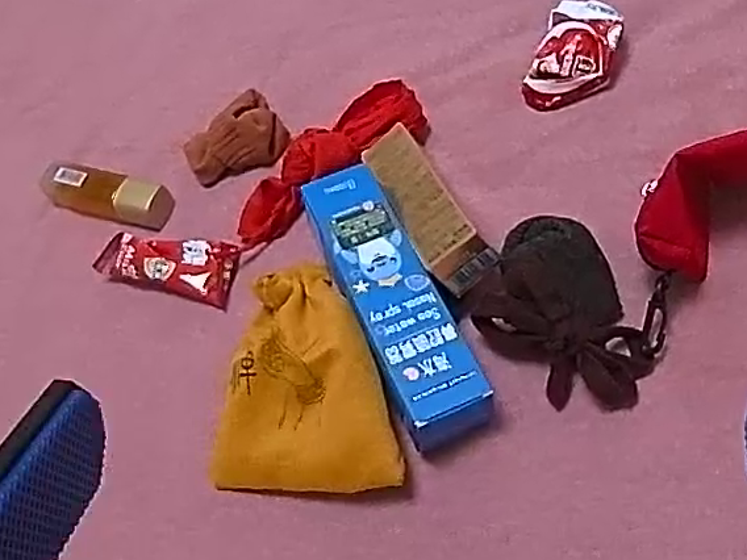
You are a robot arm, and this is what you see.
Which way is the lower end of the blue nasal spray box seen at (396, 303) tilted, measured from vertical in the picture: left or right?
Right

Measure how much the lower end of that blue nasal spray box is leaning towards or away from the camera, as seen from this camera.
Towards by 28 deg

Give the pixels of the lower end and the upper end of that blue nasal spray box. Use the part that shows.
(463, 434) and (331, 172)

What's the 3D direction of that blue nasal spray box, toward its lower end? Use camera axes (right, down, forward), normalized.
[0.38, 0.78, -0.49]

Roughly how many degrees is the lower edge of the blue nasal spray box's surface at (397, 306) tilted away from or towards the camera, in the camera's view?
Towards by 28 deg

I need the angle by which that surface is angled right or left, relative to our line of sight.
Left by 5 deg

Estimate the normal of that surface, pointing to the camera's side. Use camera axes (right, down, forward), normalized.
[-0.11, -0.49, -0.86]

